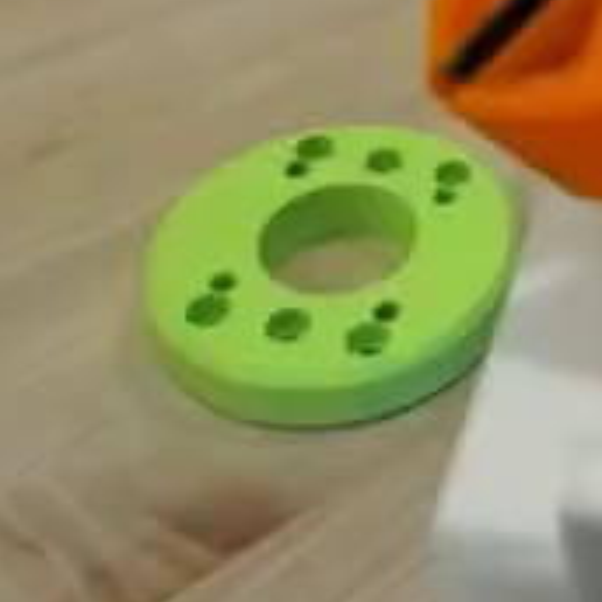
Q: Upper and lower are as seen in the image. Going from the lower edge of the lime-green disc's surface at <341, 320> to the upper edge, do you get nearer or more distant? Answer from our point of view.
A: More distant
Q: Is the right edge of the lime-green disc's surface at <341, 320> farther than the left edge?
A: No
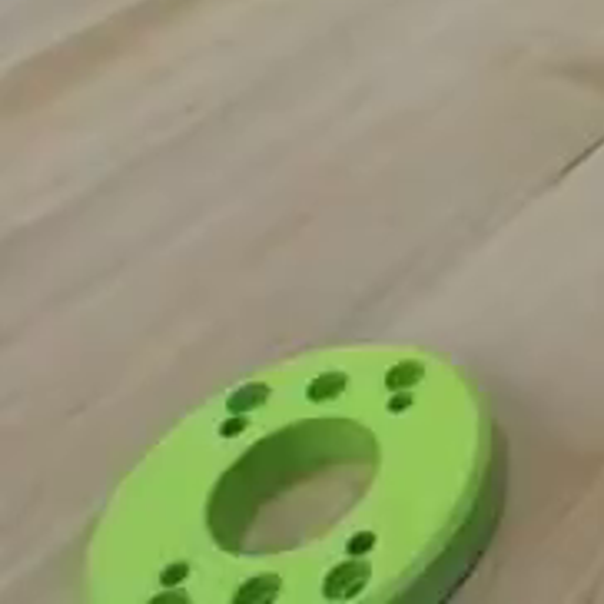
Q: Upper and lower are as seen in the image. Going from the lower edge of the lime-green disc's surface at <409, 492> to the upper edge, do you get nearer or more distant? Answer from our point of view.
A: More distant
